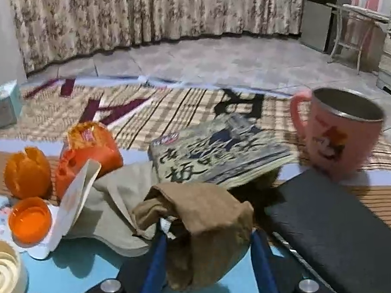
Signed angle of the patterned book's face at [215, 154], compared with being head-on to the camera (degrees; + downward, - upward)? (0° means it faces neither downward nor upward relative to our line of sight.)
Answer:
-60
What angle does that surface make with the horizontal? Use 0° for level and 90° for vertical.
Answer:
19 degrees
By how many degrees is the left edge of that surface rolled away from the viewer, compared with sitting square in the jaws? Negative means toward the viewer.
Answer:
15
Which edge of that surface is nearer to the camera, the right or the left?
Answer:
The right edge
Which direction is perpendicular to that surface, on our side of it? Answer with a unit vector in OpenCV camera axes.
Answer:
[-0.28, -0.85, -0.45]
